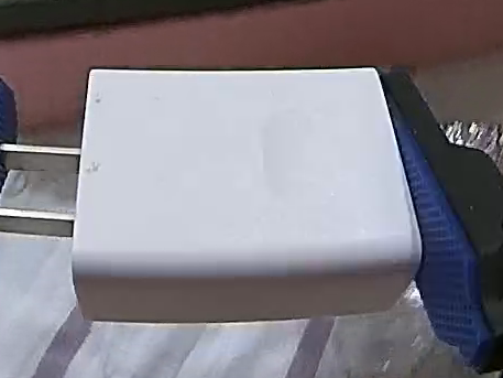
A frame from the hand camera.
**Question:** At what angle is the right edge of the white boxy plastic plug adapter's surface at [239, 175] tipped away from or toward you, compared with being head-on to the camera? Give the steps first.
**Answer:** Normal (right, down, forward): x=0.08, y=-0.51, z=-0.86
Result: Away by 5 deg.

